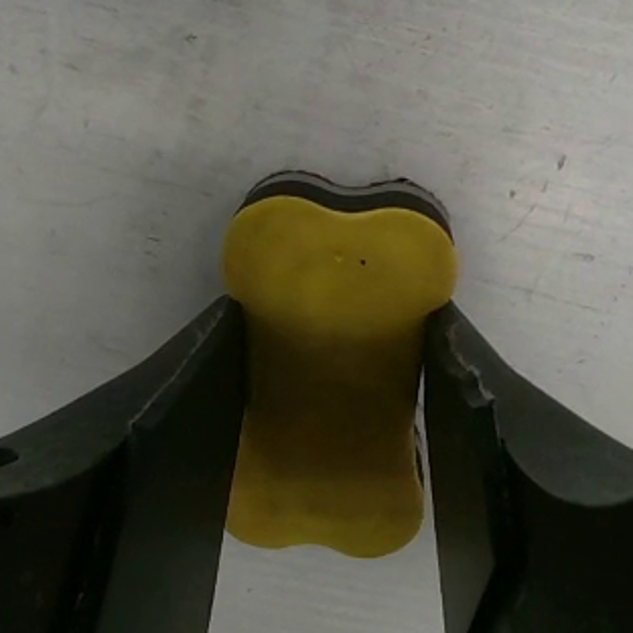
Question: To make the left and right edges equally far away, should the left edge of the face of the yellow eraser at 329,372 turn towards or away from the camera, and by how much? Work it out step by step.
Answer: Normal (right, down, forward): x=-0.05, y=0.43, z=-0.90
Result: turn it towards the camera by 2°

